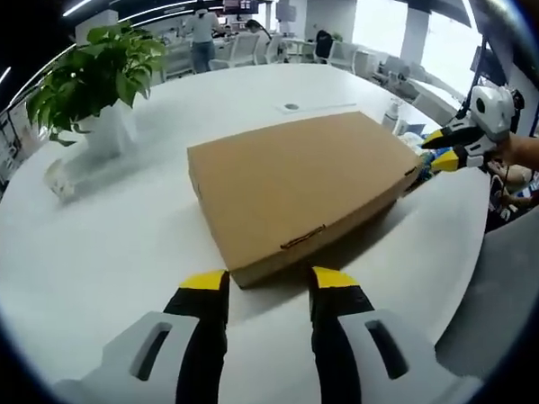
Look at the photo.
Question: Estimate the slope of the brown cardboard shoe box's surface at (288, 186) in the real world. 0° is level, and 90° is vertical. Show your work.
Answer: Normal (right, down, forward): x=0.03, y=-0.61, z=-0.79
Up: x=0.04, y=-0.61, z=-0.79
Result: 1°

